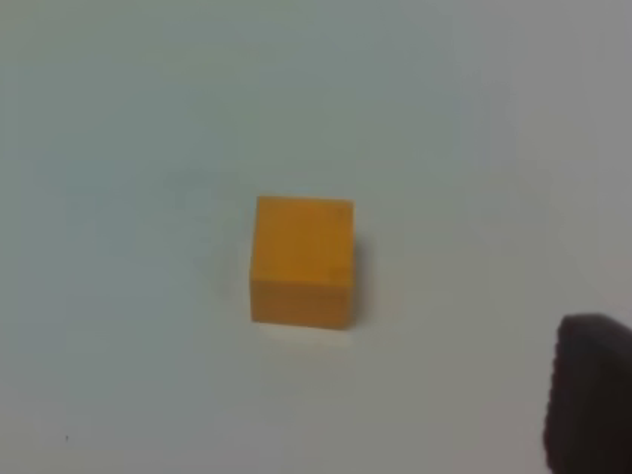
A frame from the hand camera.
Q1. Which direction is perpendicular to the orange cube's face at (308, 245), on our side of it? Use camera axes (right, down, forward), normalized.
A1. x=0.06, y=-0.53, z=-0.85

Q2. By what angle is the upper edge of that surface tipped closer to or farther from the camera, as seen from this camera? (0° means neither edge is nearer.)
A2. 31° farther

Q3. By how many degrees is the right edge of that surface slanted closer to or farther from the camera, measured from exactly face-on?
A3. 4° farther

